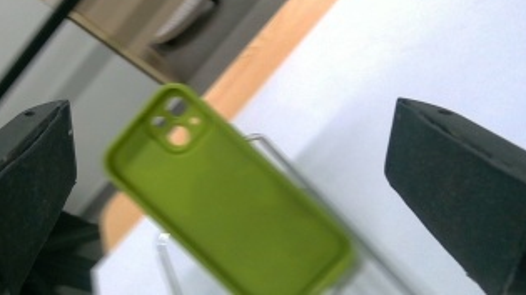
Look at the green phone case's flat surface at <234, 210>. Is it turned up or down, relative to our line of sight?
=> down
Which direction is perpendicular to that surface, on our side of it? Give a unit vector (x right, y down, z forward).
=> x=0.03, y=0.17, z=-0.98
